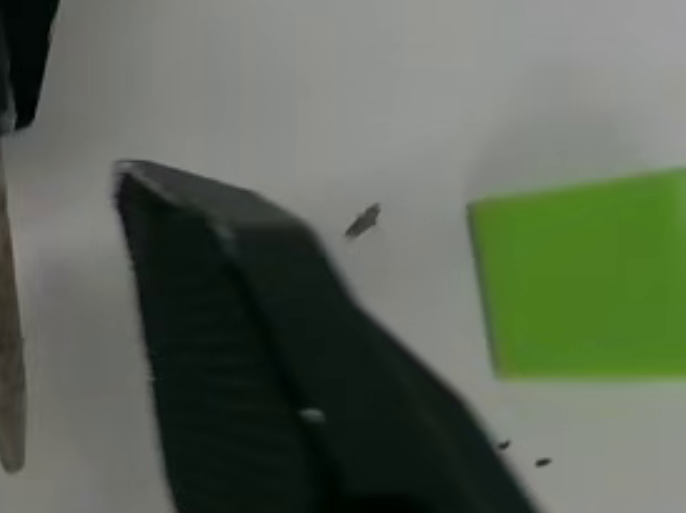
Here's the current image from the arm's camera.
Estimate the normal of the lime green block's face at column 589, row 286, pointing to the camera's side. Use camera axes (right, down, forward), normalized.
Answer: (-0.55, 0.03, -0.83)
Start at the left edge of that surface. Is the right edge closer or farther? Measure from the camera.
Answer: closer
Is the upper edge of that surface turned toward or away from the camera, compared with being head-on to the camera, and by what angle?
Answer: 3 degrees toward
